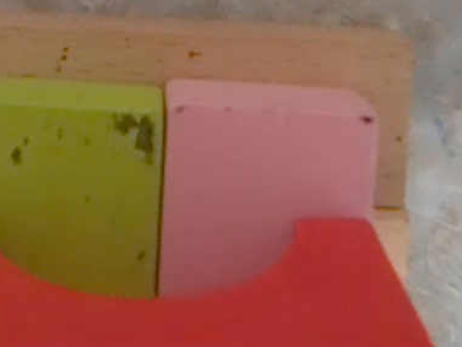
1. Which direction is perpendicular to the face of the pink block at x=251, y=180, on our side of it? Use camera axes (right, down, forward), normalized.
x=0.07, y=0.29, z=-0.95
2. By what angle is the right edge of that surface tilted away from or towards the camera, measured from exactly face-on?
Away by 6 degrees.
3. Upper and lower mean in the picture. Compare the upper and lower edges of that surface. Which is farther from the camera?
Lower.
